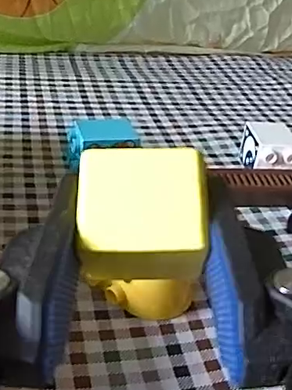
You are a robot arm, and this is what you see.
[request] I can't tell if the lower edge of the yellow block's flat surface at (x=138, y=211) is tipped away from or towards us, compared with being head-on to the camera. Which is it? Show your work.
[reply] Normal (right, down, forward): x=-0.02, y=-0.40, z=-0.92
Result: towards us
